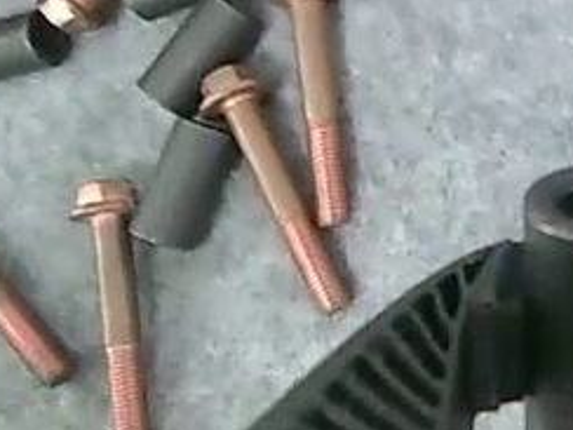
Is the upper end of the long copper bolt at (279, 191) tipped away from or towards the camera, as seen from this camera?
Away
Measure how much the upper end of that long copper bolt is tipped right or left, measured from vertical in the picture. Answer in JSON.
{"direction": "left", "degrees": 26}
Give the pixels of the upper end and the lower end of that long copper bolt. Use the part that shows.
(219, 67) and (337, 312)
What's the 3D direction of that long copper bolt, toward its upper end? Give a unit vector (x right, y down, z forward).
(-0.41, -0.88, 0.26)
